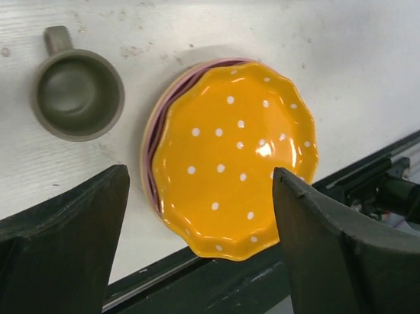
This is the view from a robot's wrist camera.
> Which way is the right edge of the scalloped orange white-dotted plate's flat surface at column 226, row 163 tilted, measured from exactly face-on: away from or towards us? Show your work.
Normal (right, down, forward): x=0.51, y=0.14, z=-0.85
Result: Away from us
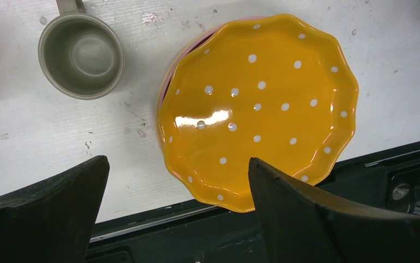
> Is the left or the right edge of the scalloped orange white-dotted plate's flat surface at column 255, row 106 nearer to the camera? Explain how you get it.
Normal (right, down, forward): x=0.18, y=0.34, z=-0.92
Result: The left edge
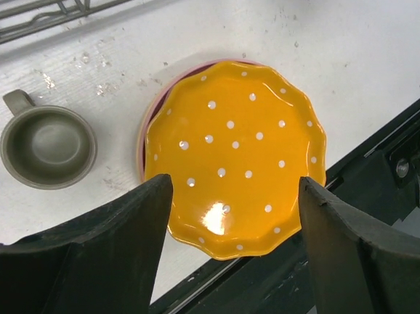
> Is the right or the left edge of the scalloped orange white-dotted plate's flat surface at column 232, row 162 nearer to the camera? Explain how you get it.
Normal (right, down, forward): x=0.28, y=0.04, z=-0.96
Result: The left edge
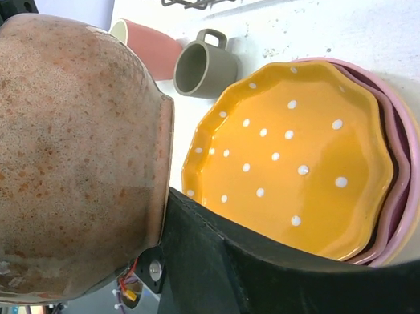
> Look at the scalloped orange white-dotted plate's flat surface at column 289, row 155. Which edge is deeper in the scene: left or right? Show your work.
Normal (right, down, forward): x=-0.75, y=-0.21, z=-0.63
Result: The left edge
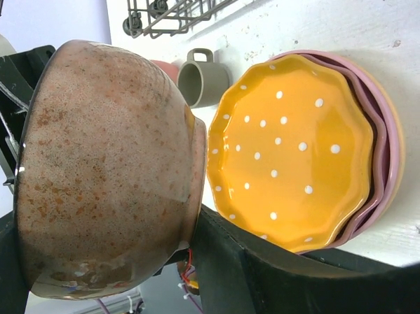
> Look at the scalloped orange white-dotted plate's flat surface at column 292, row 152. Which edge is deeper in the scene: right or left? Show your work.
Normal (right, down, forward): x=-0.81, y=0.01, z=-0.59
Result: The left edge
